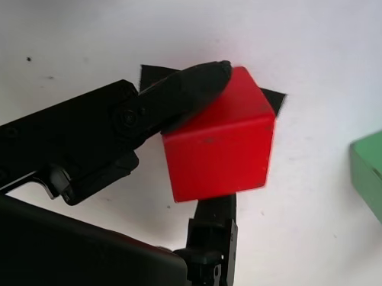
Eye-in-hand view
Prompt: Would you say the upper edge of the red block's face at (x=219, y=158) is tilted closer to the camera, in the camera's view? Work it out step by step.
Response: Normal (right, down, forward): (0.19, 0.62, -0.76)
Result: Yes

